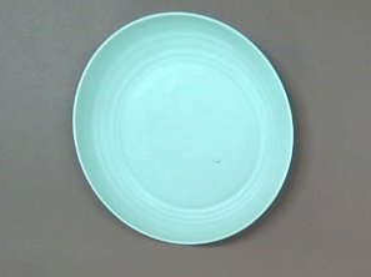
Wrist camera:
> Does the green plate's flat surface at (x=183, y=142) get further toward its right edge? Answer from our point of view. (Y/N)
N
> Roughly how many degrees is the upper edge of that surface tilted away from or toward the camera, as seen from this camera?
3 deg away.
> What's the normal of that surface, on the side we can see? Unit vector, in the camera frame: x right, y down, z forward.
(-0.20, -0.05, -0.98)
